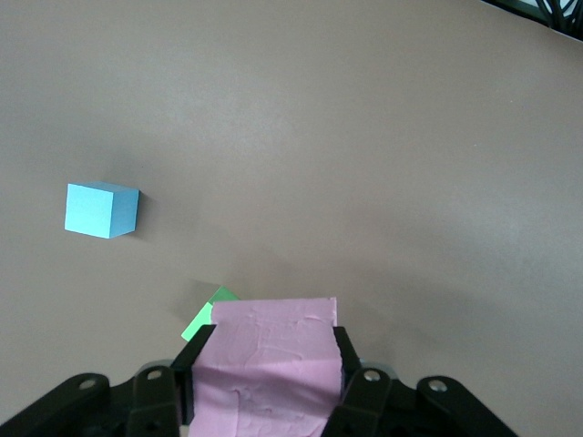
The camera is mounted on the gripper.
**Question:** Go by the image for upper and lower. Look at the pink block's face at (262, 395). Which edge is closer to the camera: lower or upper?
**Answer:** Upper.

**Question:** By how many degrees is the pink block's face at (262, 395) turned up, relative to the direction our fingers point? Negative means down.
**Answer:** -3

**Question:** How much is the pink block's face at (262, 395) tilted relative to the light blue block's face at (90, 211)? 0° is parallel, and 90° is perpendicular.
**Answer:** 7°.

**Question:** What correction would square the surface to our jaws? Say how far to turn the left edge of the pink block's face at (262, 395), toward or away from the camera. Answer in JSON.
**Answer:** {"turn": "away", "degrees": 3}

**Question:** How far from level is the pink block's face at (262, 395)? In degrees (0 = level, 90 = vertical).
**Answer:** 8°.

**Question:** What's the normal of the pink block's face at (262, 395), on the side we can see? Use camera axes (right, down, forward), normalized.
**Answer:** (0.04, 0.12, -0.99)

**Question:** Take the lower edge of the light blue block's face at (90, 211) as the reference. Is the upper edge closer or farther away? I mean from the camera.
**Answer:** Closer.

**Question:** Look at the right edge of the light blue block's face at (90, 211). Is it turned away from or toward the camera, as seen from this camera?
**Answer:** Toward.

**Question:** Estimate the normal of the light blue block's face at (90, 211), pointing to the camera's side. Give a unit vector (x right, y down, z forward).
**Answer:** (-0.08, 0.14, -0.99)

